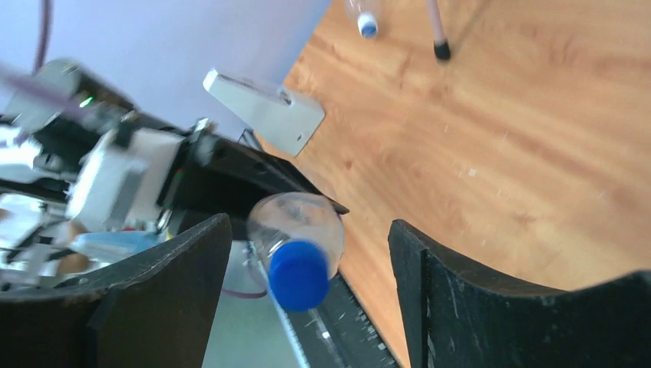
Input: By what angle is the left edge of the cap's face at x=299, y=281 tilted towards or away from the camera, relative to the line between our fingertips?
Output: Towards the camera by 7°.
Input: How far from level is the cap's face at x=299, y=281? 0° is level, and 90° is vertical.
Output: 61°.
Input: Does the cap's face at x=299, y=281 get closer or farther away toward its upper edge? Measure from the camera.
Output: Closer.
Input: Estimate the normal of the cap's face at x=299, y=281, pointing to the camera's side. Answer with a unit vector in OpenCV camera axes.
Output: (0.12, 0.18, -0.98)
